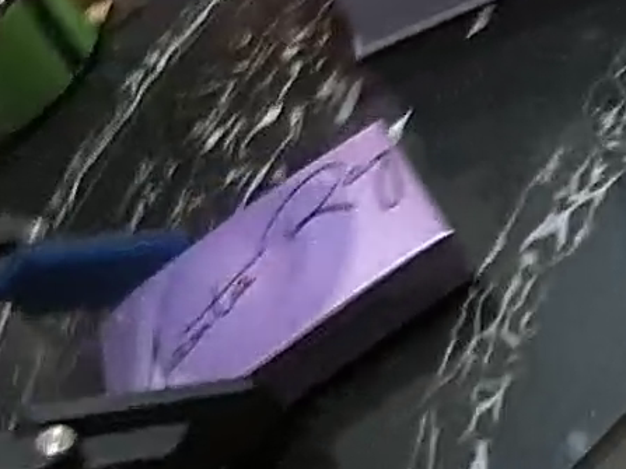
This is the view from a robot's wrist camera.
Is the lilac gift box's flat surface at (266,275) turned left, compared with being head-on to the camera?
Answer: Yes
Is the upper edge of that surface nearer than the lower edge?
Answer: No
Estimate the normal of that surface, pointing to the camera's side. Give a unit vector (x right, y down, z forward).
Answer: x=-0.49, y=-0.62, z=-0.61
